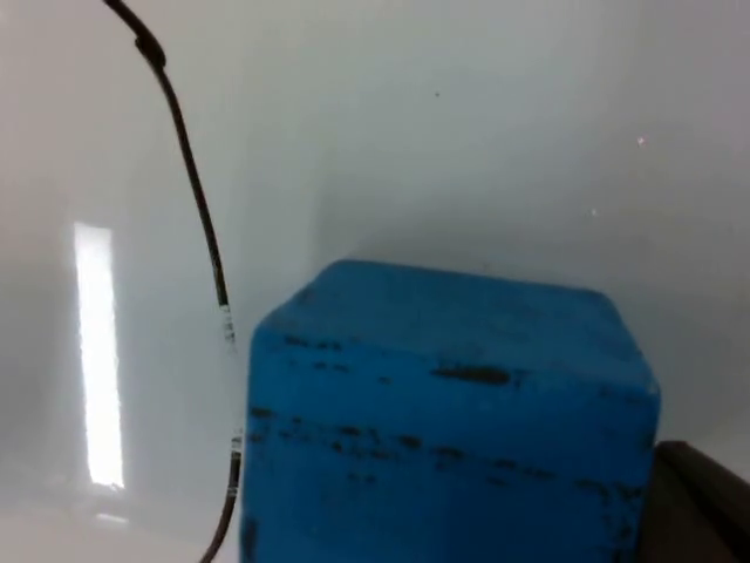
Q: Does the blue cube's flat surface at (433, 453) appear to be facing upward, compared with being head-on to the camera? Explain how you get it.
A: Normal (right, down, forward): x=-0.23, y=0.15, z=-0.96
Result: no
